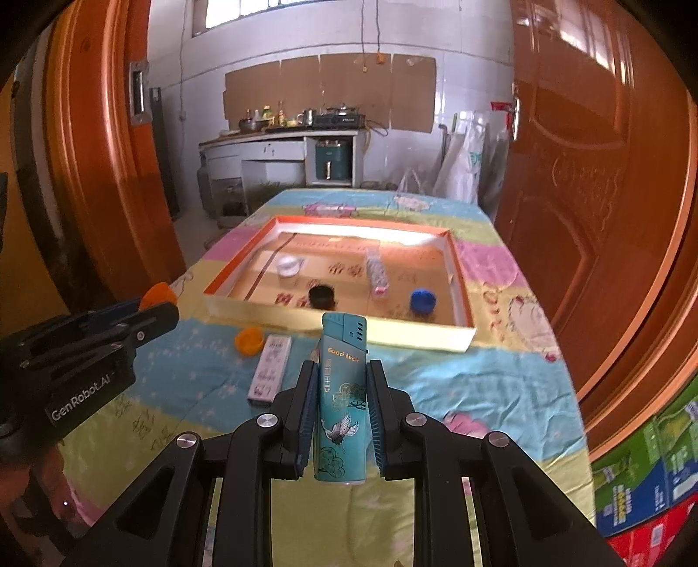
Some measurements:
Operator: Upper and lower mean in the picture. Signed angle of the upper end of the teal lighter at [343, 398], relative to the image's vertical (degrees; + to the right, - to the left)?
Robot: 1
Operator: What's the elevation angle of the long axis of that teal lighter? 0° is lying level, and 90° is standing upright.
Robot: 18 degrees
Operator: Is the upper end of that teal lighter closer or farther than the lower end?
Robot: farther
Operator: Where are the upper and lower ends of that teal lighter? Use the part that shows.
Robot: [343, 312] and [342, 483]
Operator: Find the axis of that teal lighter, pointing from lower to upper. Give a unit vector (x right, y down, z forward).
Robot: (0.00, -0.82, 0.58)
